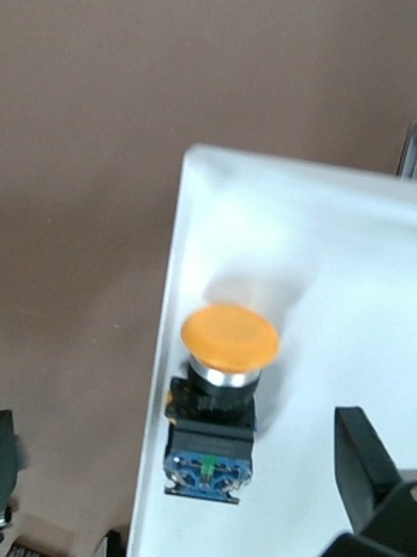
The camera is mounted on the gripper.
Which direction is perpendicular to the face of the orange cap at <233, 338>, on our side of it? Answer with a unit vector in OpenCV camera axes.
x=0.10, y=-0.66, z=-0.74
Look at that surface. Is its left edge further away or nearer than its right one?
nearer
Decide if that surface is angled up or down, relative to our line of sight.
up
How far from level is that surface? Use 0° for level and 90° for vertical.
67 deg
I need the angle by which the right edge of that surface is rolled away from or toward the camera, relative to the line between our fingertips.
away from the camera by 6 deg
